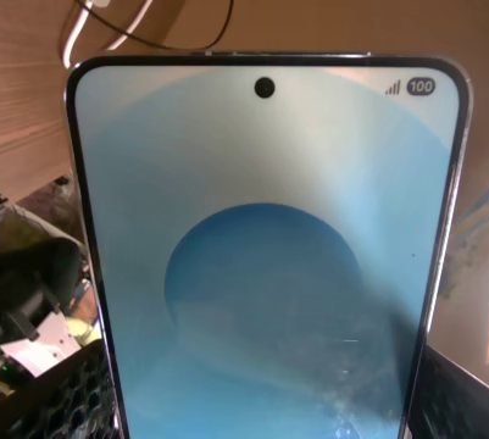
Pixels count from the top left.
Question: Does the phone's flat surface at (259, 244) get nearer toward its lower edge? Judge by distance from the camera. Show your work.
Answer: Normal (right, down, forward): [-0.04, 0.35, -0.93]
Result: No

